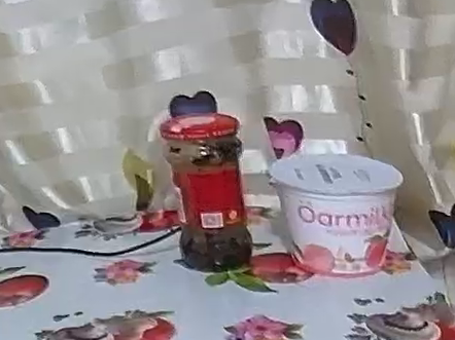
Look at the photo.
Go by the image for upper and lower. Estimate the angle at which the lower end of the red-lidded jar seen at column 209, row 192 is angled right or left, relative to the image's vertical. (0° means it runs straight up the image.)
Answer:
9° right
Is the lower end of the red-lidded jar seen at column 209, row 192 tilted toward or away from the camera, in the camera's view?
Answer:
Away
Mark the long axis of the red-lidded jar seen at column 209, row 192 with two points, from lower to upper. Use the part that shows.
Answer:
column 220, row 270 and column 195, row 114
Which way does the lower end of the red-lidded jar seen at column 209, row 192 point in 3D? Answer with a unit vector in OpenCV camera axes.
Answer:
[0.11, 0.95, 0.29]
